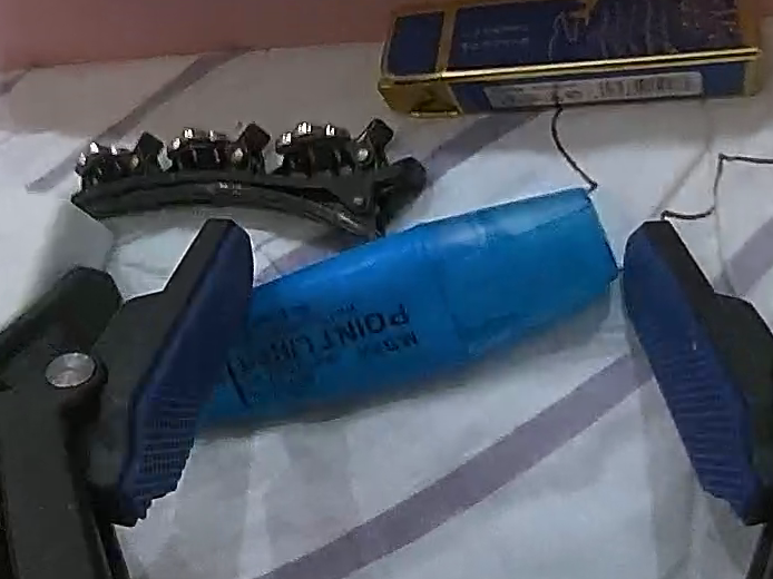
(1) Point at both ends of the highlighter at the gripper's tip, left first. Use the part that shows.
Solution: 188,391 and 600,222
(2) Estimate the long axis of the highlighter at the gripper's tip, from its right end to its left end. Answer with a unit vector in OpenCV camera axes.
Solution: [-0.89, 0.38, 0.26]
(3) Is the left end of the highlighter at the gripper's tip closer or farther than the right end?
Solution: farther
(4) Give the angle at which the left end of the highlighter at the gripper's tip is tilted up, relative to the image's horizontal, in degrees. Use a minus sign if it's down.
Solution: -22
